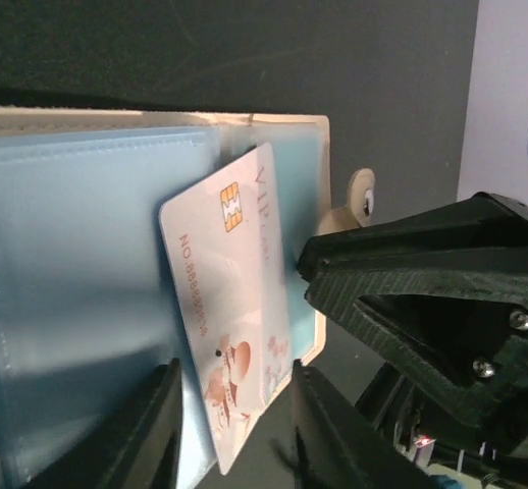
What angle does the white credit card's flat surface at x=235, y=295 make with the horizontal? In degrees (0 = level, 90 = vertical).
3°.
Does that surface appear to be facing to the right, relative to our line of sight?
Yep.
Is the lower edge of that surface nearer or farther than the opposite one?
Farther.
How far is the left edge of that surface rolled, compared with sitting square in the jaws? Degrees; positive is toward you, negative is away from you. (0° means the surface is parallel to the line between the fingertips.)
58
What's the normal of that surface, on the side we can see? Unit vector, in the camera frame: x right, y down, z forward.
x=0.88, y=0.09, z=-0.47
